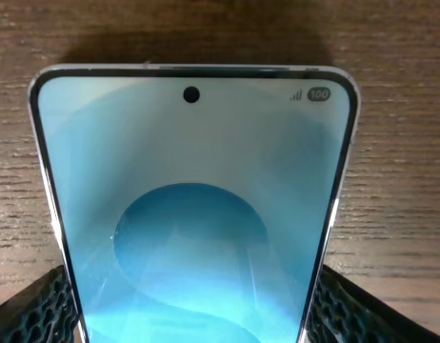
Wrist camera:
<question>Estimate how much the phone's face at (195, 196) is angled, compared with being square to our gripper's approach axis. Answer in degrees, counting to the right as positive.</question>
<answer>-1</answer>
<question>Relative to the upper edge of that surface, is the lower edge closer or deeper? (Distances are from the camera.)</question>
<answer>deeper</answer>
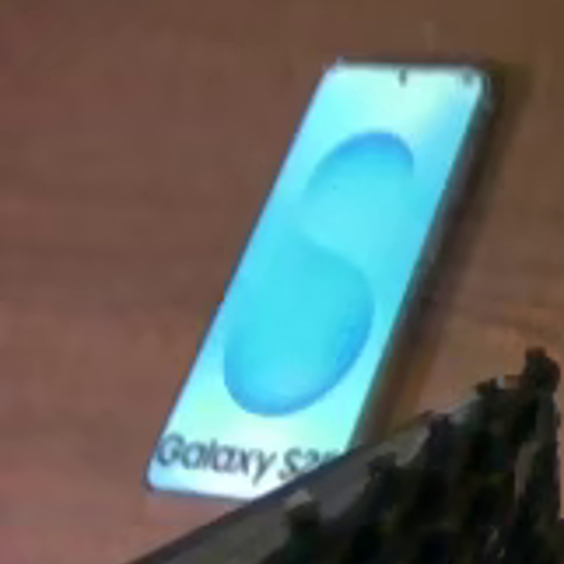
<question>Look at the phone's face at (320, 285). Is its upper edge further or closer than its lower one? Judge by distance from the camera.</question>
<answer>further</answer>
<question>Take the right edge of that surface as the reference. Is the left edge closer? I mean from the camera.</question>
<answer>nope</answer>
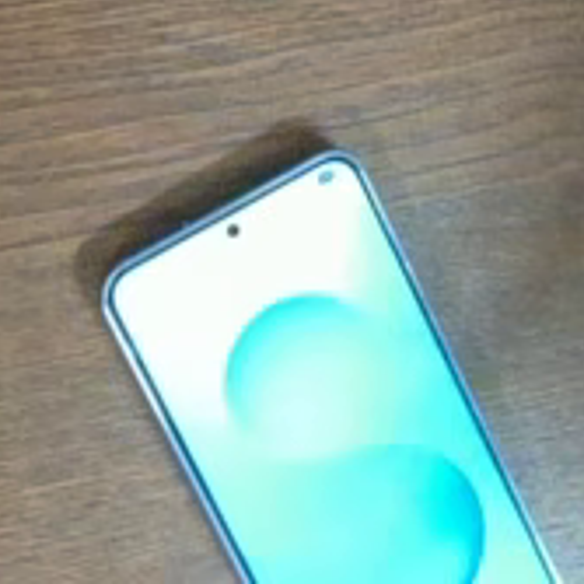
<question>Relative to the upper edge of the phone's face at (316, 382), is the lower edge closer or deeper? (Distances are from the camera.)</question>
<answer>deeper</answer>
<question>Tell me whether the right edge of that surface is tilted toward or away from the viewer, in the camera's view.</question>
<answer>away</answer>
